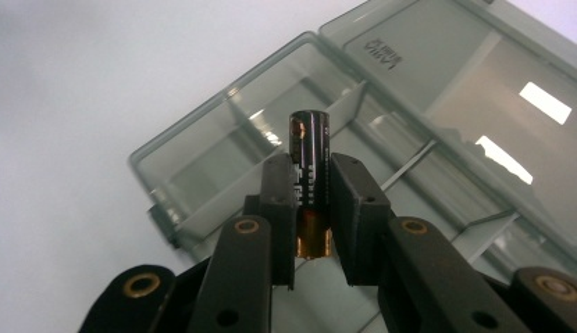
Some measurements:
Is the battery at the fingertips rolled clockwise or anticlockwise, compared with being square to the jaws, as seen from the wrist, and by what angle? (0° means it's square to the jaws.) Anticlockwise by 1°
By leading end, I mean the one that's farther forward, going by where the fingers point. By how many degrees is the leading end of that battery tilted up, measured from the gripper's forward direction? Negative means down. 64
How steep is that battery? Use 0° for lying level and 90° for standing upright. 12°
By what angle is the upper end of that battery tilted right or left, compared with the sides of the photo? Left by 2°
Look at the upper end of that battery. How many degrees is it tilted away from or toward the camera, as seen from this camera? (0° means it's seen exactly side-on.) Away by 4°
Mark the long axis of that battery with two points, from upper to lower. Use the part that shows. (310, 111) and (314, 258)
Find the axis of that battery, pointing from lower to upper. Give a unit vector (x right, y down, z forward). x=-0.02, y=-0.99, z=0.13
